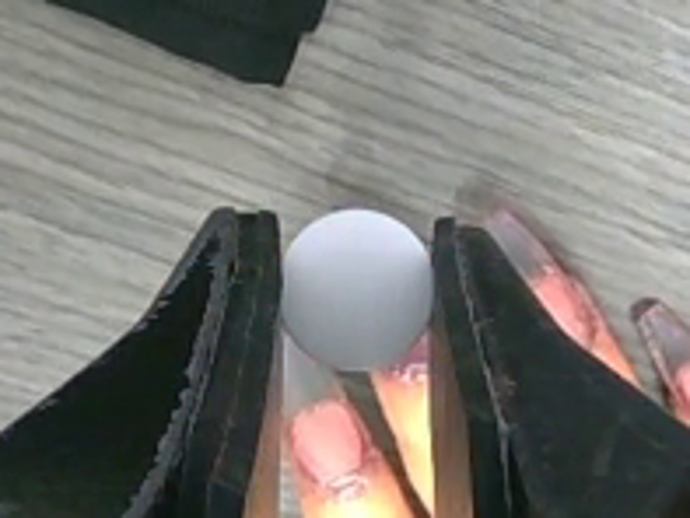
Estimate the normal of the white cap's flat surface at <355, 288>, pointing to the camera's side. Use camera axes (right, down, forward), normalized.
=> x=-0.06, y=0.04, z=-1.00
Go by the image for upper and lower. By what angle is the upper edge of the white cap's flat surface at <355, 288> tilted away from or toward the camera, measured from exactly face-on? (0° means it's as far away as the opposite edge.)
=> toward the camera by 4 deg
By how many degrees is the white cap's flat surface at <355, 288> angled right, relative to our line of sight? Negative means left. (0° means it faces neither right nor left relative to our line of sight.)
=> -3
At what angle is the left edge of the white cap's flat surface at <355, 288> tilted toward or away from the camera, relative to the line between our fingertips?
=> away from the camera by 3 deg
